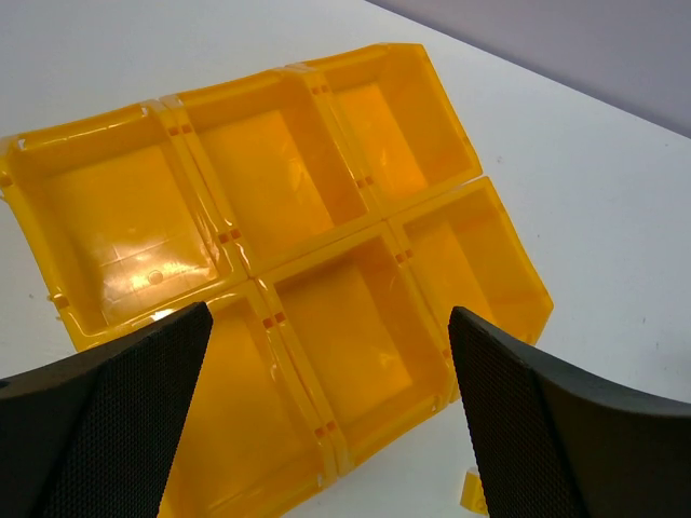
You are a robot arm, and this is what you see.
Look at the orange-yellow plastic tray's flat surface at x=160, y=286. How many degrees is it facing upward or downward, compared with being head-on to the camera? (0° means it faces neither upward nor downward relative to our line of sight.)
8 degrees upward
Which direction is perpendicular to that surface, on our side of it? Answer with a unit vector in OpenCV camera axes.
[0.31, -0.20, -0.93]
